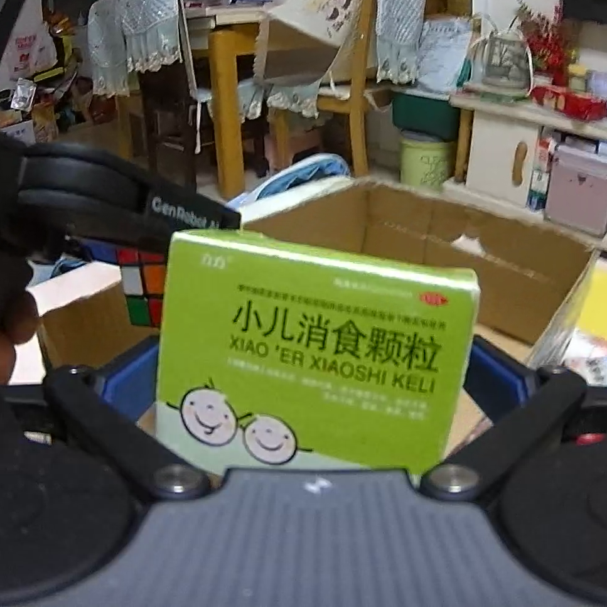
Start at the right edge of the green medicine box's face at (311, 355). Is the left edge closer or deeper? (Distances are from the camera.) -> deeper
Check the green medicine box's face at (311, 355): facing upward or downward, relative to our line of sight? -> downward
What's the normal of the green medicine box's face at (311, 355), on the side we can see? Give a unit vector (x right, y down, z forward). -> [-0.27, 0.11, -0.96]
